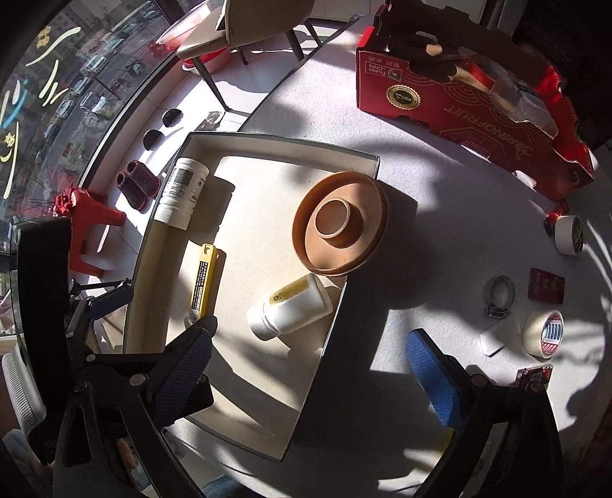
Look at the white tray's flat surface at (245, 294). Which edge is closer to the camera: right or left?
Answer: Right
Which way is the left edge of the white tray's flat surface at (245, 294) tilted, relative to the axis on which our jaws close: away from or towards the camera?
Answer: Away
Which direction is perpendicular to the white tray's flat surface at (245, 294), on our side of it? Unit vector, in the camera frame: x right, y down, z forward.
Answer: [-0.15, -0.16, -0.98]
